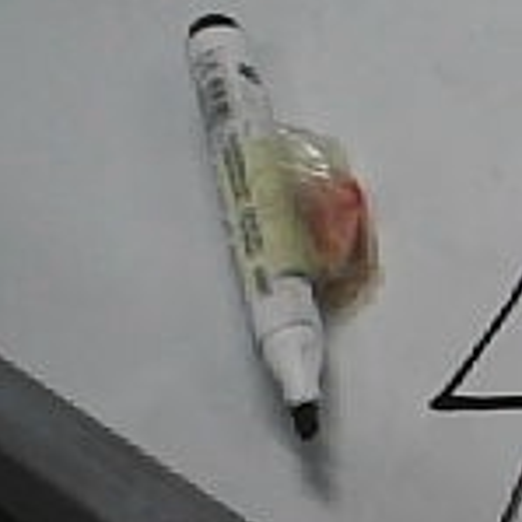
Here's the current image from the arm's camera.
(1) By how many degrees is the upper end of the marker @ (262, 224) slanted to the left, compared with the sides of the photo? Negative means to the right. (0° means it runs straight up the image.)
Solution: 14
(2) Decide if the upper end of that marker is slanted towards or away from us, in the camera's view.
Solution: away from us
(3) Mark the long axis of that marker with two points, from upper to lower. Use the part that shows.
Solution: (211, 14) and (314, 437)
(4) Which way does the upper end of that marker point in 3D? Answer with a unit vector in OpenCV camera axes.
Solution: x=-0.20, y=-0.78, z=0.59
